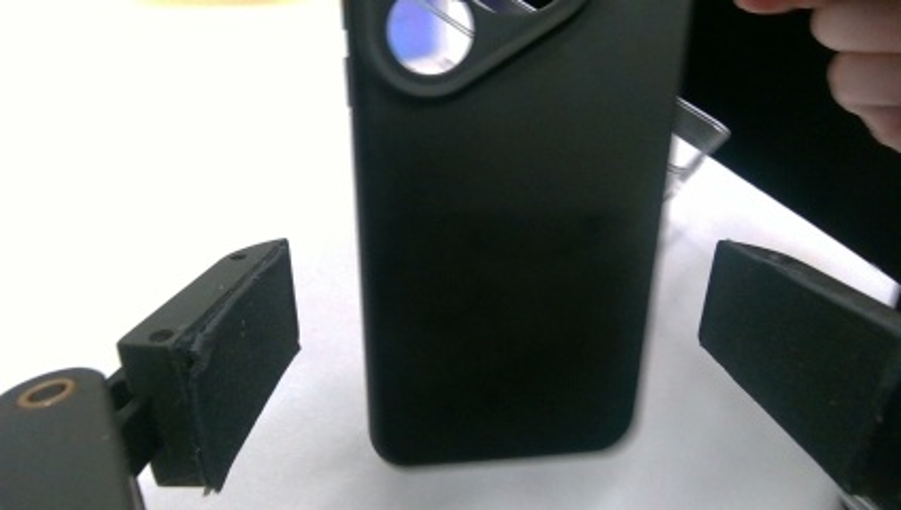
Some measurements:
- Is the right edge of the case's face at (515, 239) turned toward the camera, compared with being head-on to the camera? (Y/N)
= N
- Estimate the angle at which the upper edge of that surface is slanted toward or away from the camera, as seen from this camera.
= toward by 13°
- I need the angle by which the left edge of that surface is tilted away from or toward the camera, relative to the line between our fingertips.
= toward by 7°
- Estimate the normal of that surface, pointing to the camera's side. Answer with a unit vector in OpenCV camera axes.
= x=0.13, y=0.24, z=-0.96
